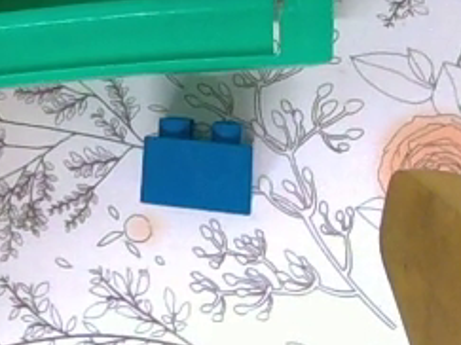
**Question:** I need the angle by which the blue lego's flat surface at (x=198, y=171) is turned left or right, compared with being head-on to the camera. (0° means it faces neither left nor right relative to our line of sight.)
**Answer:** 5° left

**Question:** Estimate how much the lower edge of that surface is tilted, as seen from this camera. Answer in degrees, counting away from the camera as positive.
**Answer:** 6

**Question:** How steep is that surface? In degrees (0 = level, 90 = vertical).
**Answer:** 0°

